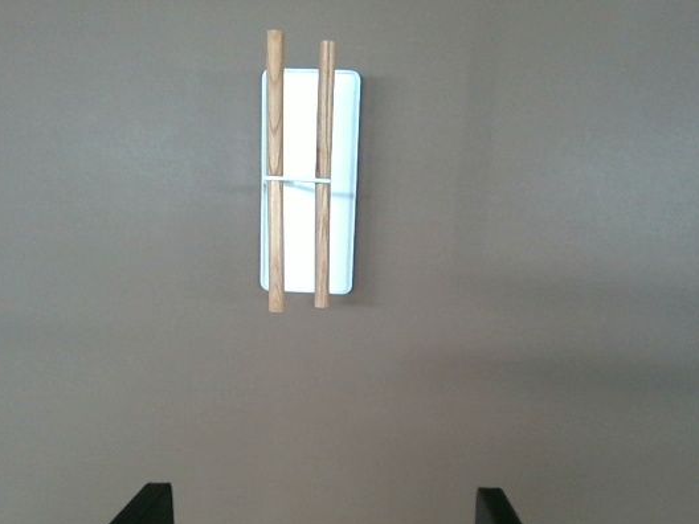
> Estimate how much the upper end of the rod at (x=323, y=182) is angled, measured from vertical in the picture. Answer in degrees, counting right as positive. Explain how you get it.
Ends: upper (x=326, y=40); lower (x=321, y=307)
Result: 1
